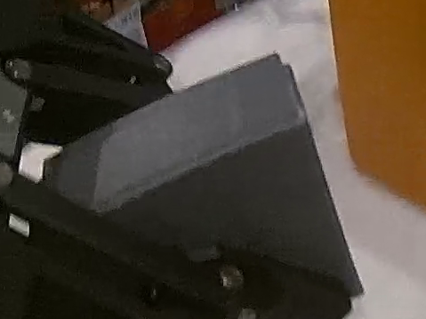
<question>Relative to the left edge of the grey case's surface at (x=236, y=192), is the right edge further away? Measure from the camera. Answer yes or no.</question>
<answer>yes</answer>
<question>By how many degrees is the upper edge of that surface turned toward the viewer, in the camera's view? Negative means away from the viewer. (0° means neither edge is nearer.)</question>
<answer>41</answer>
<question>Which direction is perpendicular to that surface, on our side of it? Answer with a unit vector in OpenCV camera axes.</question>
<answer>(0.16, 0.61, -0.78)</answer>
